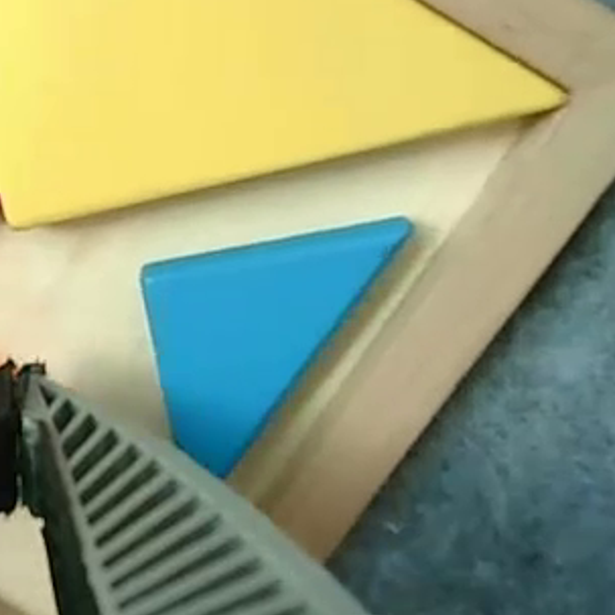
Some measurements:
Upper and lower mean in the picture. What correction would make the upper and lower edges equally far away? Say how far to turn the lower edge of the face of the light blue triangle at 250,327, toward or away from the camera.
turn it toward the camera by 16°
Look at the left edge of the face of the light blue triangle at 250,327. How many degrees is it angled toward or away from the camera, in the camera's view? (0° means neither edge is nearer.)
toward the camera by 3°
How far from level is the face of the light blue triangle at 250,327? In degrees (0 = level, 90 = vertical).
0°
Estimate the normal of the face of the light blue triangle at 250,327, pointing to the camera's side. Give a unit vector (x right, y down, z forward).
(0.11, 0.25, -0.96)
